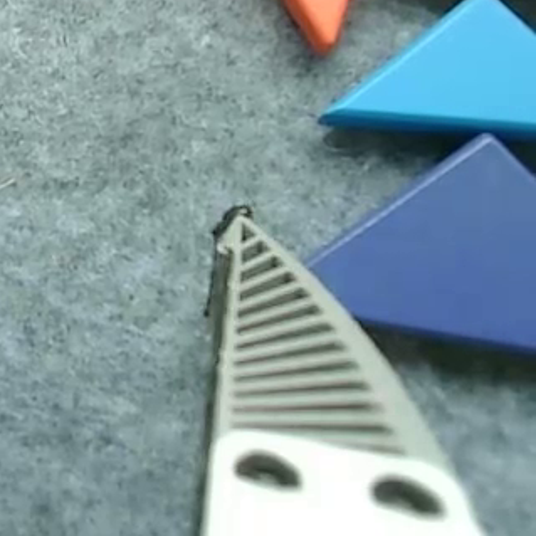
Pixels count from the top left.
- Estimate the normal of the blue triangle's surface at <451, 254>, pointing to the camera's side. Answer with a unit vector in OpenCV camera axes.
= [0.06, -0.04, -1.00]
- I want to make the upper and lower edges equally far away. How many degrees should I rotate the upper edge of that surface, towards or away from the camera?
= Turn it towards the camera by 4 degrees.
